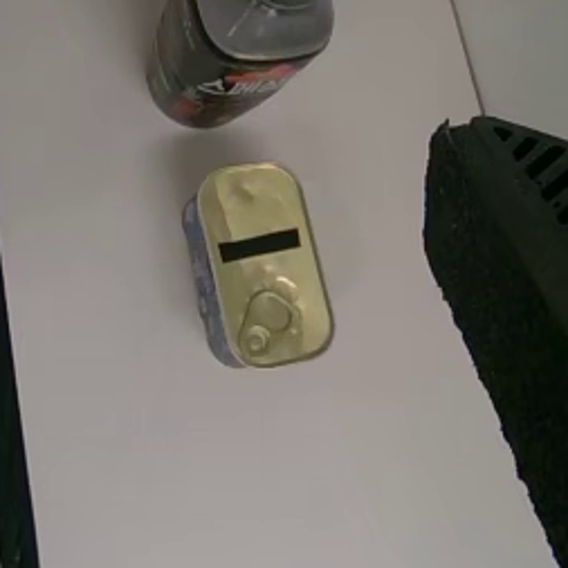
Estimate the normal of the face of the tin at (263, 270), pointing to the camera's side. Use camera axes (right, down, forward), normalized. x=0.28, y=-0.12, z=-0.95
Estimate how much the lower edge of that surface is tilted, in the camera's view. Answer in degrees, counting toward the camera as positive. 8
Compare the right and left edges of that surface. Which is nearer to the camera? left
